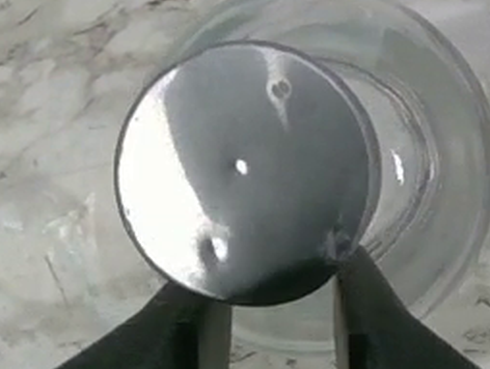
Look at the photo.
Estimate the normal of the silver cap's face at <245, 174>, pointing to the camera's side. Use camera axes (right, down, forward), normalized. x=-0.16, y=0.05, z=-0.99
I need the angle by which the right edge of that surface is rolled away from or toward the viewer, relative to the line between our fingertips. toward the viewer by 4 deg
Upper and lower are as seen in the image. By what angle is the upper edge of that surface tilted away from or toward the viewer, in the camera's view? toward the viewer by 2 deg
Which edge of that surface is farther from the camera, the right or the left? the left edge
